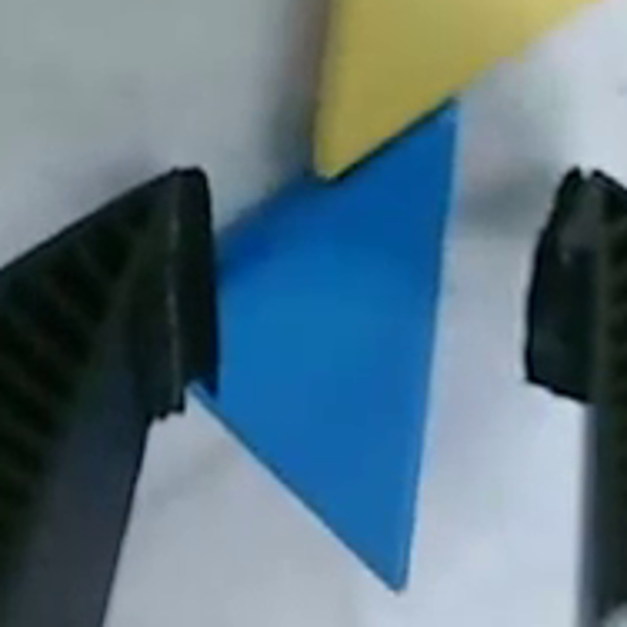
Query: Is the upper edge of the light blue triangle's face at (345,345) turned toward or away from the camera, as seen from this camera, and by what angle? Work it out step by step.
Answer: Normal (right, down, forward): x=-0.08, y=0.54, z=-0.84
Result: 34° toward.
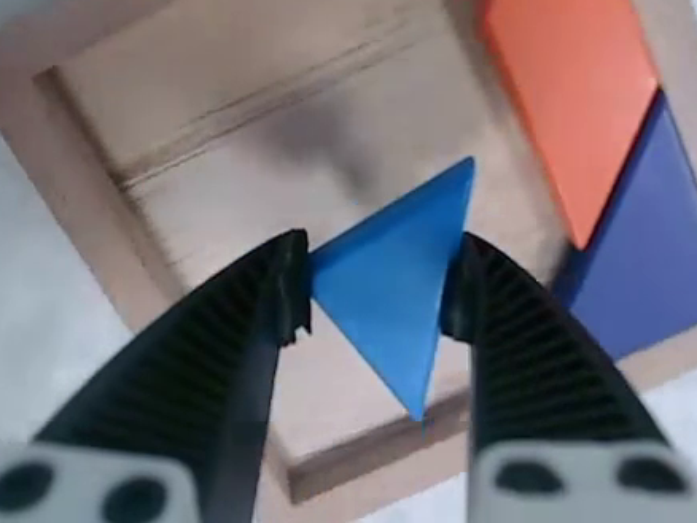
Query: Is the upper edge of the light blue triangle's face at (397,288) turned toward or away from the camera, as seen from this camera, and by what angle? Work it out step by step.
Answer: Normal (right, down, forward): x=-0.04, y=0.38, z=-0.93
Result: 24° toward.
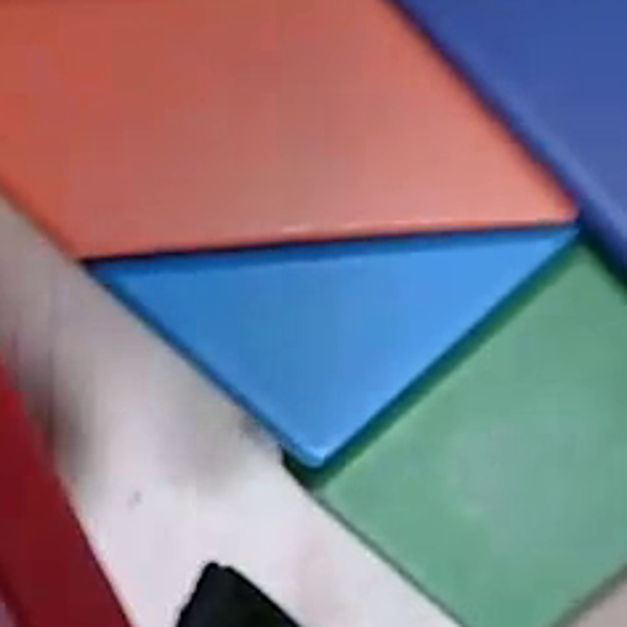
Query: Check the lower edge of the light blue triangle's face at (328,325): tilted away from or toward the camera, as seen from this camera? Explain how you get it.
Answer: Normal (right, down, forward): x=0.38, y=0.29, z=-0.88
Result: Away.
